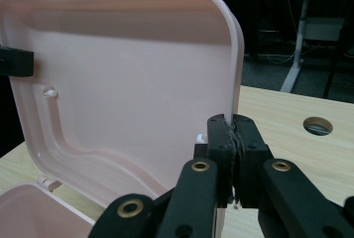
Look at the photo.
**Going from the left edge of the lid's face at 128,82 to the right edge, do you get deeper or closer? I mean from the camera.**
Closer.

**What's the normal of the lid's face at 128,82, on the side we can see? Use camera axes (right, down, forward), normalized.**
[-0.50, 0.23, -0.83]

